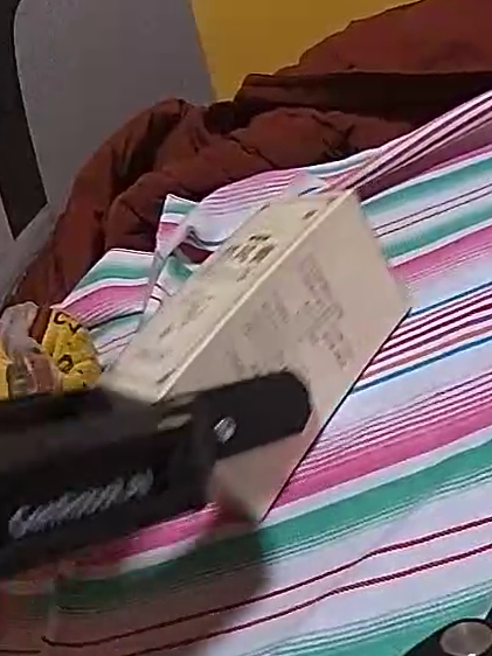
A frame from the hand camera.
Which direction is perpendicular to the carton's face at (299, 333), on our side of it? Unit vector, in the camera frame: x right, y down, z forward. x=0.56, y=0.02, z=-0.83
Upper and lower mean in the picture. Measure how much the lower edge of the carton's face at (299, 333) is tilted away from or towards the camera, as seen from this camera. 2° away.
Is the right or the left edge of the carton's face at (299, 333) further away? Right.
